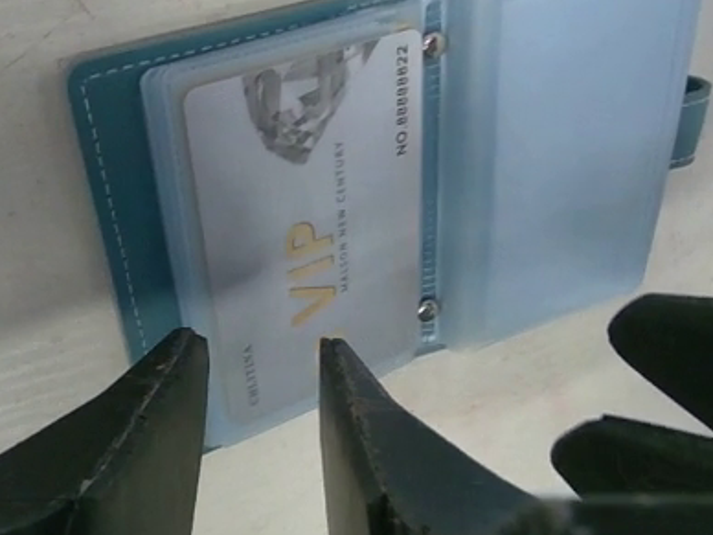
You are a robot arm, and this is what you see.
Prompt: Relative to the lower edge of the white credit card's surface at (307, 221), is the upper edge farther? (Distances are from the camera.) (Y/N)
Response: N

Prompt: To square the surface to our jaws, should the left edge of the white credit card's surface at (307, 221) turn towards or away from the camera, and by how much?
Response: turn it away from the camera by 28 deg

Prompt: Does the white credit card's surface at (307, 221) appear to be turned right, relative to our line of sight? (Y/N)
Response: Y

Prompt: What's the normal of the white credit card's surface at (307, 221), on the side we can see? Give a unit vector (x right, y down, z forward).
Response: [0.52, 0.44, -0.73]

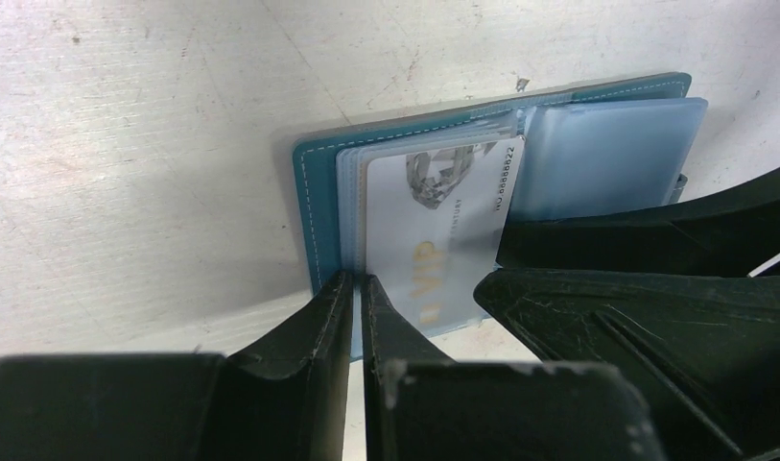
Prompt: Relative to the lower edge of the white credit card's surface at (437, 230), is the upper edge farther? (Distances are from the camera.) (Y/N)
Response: N

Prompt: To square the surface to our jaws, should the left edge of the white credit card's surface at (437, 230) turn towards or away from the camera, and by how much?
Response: turn it away from the camera by 19 deg

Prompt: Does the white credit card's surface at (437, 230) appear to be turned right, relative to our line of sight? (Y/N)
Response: Y

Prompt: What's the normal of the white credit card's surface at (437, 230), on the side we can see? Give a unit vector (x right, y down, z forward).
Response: [0.35, 0.52, -0.78]

